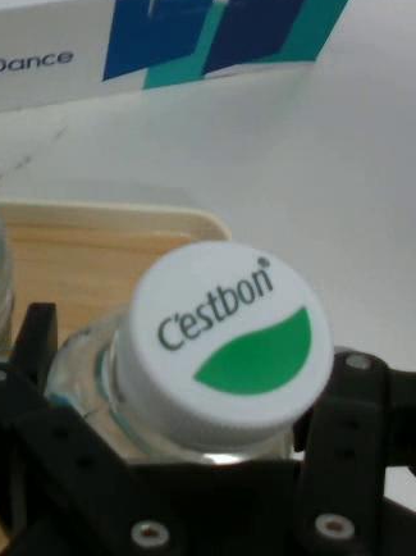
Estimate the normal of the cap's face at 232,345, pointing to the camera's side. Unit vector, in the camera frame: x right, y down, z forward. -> (0.18, -0.52, -0.84)
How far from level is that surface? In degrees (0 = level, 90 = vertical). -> 9 degrees
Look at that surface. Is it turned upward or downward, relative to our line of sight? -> Upward
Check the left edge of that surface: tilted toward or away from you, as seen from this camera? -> Toward me
